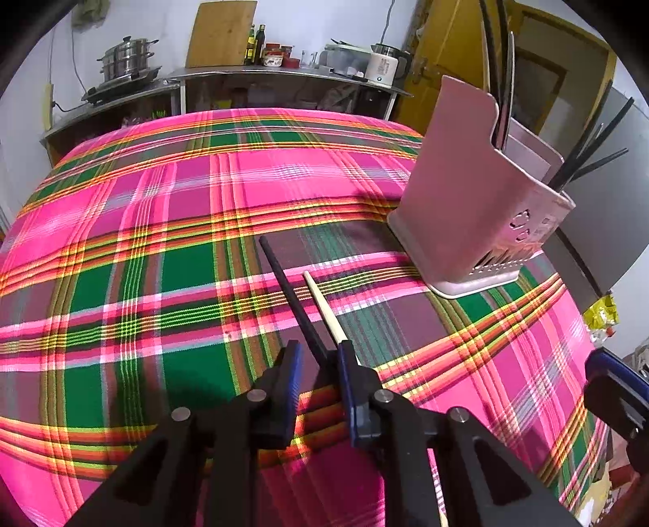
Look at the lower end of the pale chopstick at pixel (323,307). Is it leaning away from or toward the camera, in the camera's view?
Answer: Toward.
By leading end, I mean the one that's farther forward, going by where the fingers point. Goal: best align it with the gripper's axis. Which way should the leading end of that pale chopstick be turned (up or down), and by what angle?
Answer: Turn it down by 38 degrees.
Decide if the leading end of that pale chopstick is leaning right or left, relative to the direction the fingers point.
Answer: Left.
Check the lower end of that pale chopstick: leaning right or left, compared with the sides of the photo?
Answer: Right.
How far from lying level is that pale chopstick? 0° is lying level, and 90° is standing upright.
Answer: 5 degrees.
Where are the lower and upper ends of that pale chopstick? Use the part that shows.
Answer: (342,342) and (304,271)
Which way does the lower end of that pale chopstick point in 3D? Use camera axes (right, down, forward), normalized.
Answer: x=0.41, y=0.69, z=-0.60
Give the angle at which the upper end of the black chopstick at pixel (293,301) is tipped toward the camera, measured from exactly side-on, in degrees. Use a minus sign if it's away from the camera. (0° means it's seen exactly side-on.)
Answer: -29
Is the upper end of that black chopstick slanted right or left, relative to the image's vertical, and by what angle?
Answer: Left by 27 degrees.
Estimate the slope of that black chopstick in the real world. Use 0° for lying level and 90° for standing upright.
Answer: 1 degree.
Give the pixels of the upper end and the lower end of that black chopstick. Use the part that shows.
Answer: (261,236) and (327,366)
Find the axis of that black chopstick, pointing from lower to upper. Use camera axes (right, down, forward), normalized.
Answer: x=-0.46, y=-0.72, z=0.51
